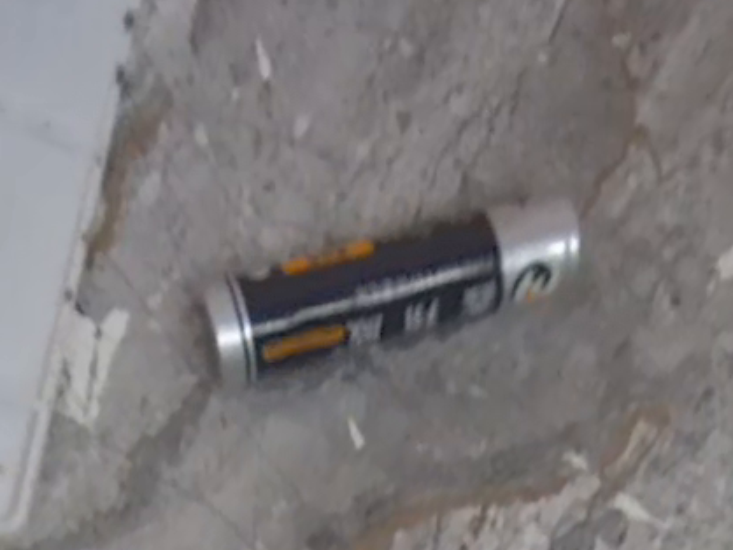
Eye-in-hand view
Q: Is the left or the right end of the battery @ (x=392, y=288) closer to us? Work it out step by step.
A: Ends: right (x=579, y=233); left (x=212, y=341)
Axis, left to right (right, down, forward): [0.95, -0.22, 0.23]
Result: Left
